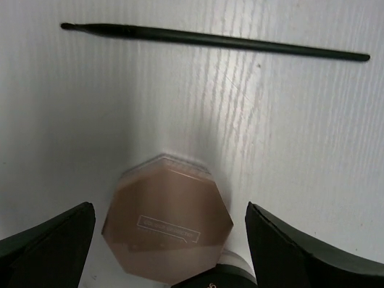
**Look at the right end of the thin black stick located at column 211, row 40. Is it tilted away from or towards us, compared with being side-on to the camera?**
away from us

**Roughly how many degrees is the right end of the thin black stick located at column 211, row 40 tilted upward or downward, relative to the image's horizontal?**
6 degrees downward

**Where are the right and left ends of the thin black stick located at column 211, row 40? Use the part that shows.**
column 369, row 59 and column 61, row 25

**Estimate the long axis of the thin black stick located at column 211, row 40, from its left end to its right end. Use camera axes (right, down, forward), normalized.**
(0.99, 0.08, 0.11)

